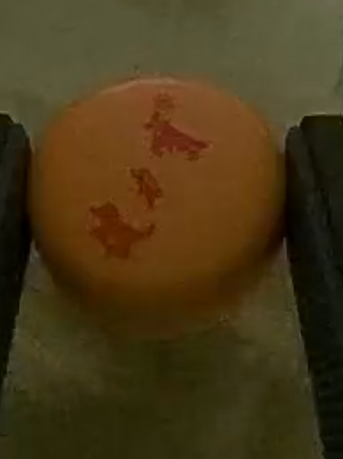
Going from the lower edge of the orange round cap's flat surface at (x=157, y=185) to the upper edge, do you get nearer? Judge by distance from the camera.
No
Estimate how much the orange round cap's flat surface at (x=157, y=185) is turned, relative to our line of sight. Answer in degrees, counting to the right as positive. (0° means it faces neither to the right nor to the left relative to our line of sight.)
1
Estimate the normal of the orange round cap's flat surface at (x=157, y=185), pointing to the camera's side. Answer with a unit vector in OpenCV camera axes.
(0.03, -0.42, -0.91)
